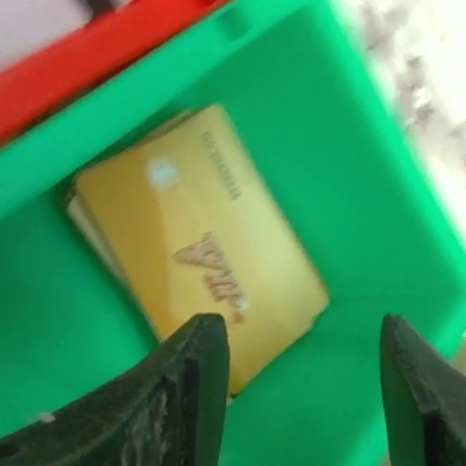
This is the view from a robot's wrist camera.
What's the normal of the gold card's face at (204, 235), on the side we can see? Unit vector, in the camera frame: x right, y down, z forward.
x=0.48, y=-0.05, z=-0.87
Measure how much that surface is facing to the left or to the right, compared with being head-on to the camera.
26° right.
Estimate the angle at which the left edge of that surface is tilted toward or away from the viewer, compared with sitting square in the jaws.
37° toward.
